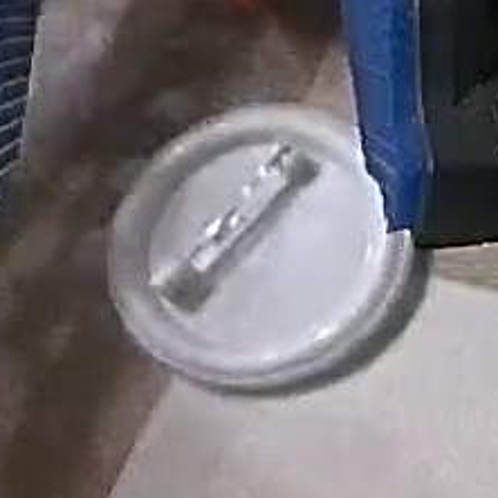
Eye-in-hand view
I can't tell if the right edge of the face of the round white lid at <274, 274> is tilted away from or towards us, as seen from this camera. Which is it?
Towards.
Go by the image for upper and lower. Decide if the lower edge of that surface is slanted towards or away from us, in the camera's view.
Towards.
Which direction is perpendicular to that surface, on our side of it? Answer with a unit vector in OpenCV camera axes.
[-0.37, -0.26, -0.89]
